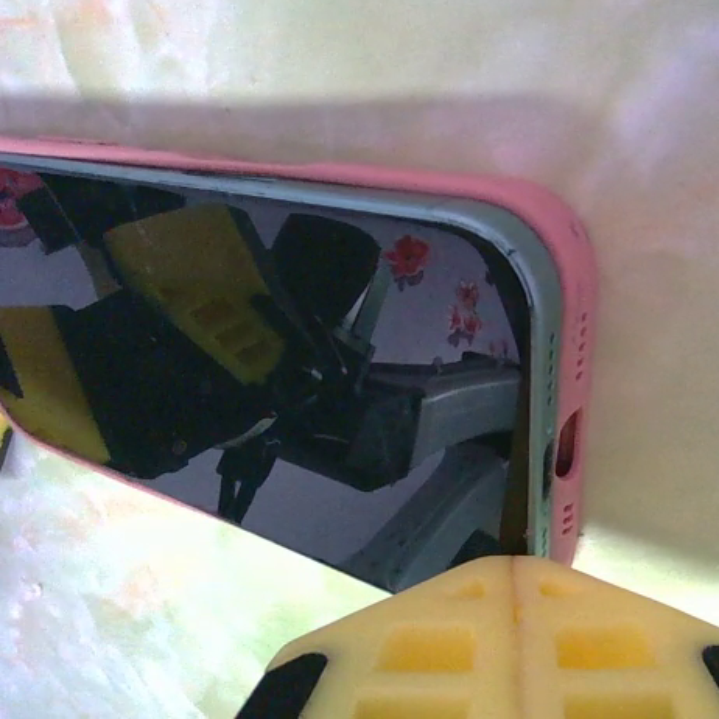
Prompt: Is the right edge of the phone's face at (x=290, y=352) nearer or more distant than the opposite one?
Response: nearer

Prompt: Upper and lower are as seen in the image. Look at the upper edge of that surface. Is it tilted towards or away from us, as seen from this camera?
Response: towards us

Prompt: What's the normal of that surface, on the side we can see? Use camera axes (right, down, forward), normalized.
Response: (-0.61, 0.37, -0.70)

